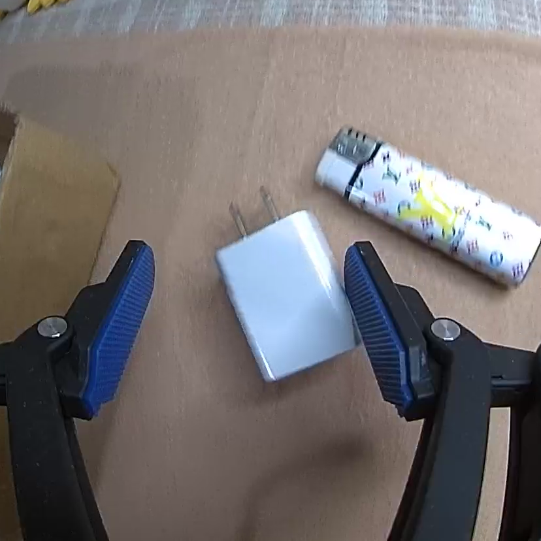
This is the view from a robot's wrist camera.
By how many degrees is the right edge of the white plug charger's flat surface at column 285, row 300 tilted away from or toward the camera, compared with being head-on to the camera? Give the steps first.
Normal (right, down, forward): x=-0.24, y=-0.01, z=-0.97
Result: Toward the camera by 12 degrees
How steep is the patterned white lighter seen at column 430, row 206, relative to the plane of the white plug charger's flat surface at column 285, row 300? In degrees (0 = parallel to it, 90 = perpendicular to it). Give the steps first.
Ends: right column 533, row 261; left column 325, row 151
Axis, left to right (right, down, forward): x=0.78, y=0.54, z=-0.30
Other normal: x=-0.24, y=-0.01, z=-0.97
Result: 5 degrees
